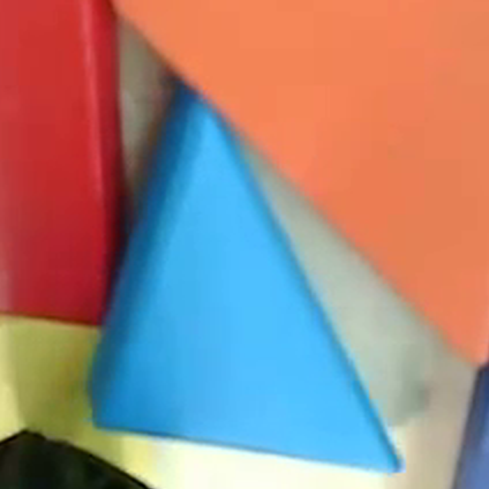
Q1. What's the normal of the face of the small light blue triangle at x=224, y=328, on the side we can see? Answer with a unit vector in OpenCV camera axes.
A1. x=0.02, y=0.52, z=-0.85

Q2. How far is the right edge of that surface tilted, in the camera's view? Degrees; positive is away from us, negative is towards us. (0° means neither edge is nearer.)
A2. 0

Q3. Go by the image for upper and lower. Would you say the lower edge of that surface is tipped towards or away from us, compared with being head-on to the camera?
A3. Away

